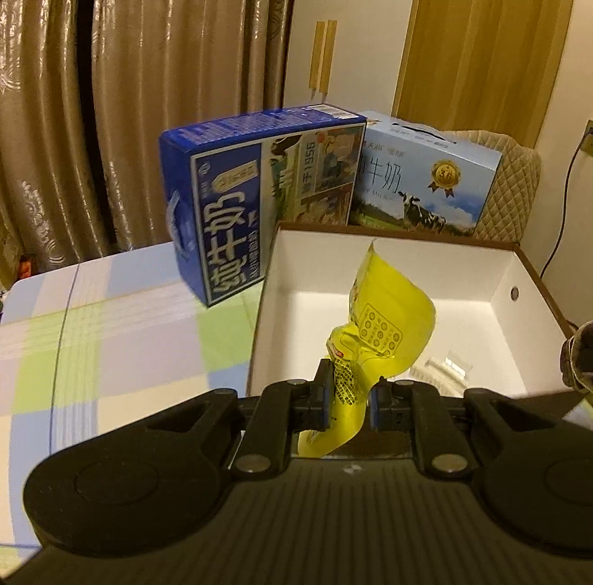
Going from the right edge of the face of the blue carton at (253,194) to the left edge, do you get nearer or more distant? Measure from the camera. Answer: nearer
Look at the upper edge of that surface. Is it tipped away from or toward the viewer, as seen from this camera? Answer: toward
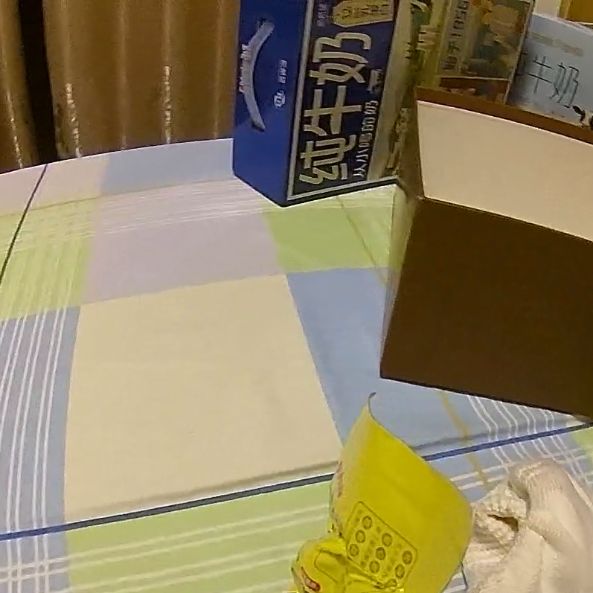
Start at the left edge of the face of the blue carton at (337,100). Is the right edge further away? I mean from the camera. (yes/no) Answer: yes
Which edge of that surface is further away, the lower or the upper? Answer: lower
